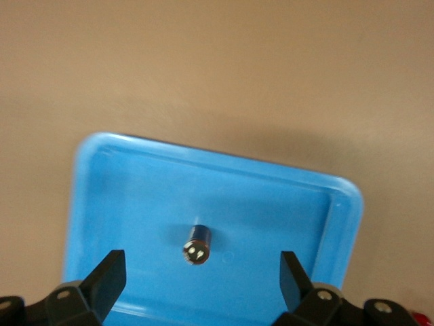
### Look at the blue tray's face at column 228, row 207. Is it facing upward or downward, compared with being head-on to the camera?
down

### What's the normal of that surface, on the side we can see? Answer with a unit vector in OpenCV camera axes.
(-0.03, 0.15, -0.99)

